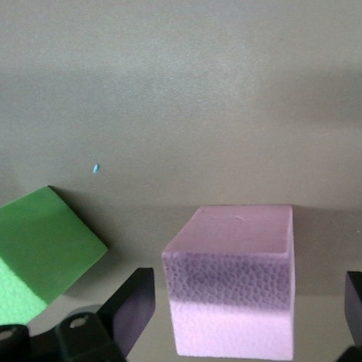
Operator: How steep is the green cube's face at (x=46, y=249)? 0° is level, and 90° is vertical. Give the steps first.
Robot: Normal (right, down, forward): x=0.67, y=-0.57, z=-0.47
Up: x=-0.34, y=0.29, z=-0.90
Result: 88 deg
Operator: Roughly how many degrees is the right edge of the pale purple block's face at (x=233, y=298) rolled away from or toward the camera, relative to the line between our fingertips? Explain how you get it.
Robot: Normal (right, down, forward): x=-0.35, y=0.27, z=-0.90
Line between the fingertips: x=0.96, y=-0.01, z=-0.27
Result: toward by 5 deg
